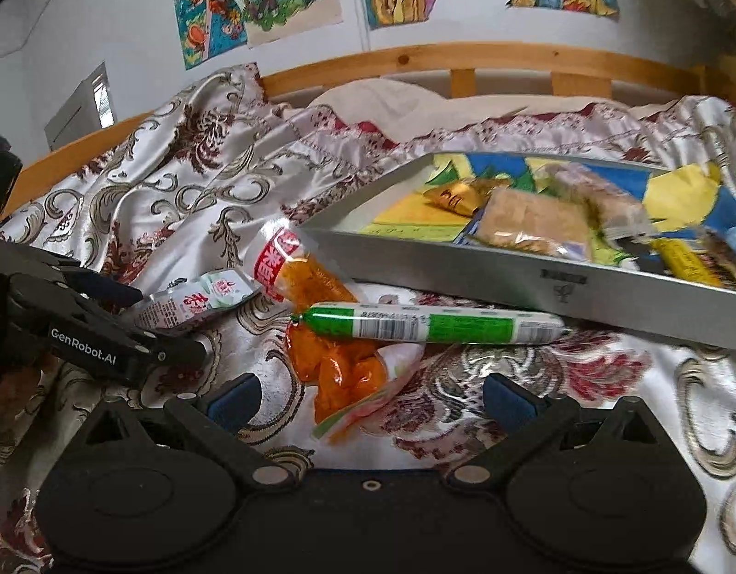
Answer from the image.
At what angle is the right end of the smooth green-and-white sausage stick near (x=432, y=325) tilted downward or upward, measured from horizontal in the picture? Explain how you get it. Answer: Ends: right (x=565, y=331); left (x=298, y=317)
Result: 3° down
